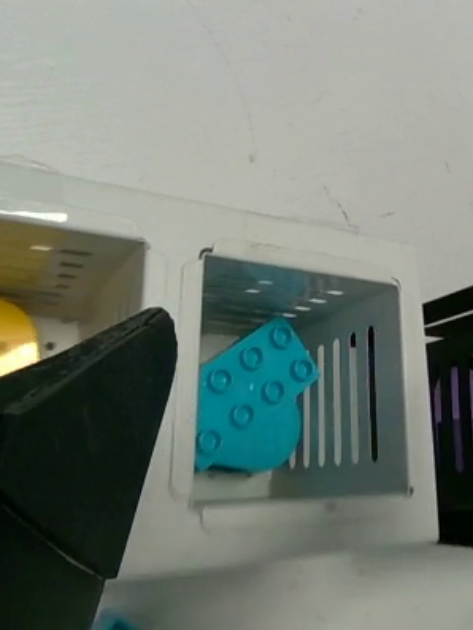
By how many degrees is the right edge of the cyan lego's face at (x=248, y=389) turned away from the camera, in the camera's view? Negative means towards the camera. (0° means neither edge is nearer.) 18
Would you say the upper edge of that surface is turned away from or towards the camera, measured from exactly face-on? Away.
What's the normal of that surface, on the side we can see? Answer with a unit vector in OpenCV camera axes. x=0.29, y=-0.31, z=-0.91
